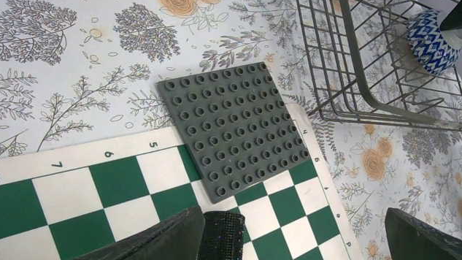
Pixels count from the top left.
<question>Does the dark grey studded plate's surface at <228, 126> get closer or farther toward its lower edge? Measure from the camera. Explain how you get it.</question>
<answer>Normal (right, down, forward): x=0.35, y=-0.36, z=-0.86
Result: Closer.</answer>
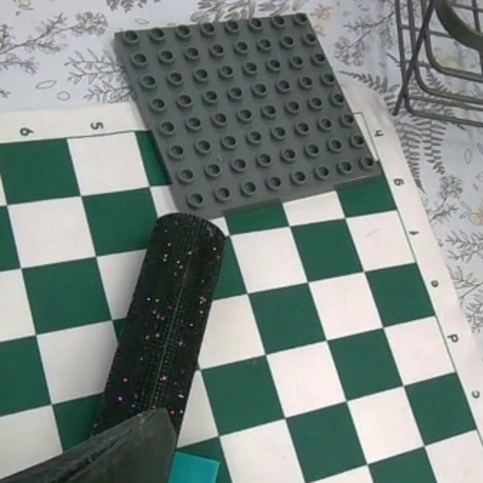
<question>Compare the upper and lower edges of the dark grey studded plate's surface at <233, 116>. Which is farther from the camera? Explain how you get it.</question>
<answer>Normal (right, down, forward): x=0.13, y=-0.44, z=-0.89
Result: Upper.</answer>
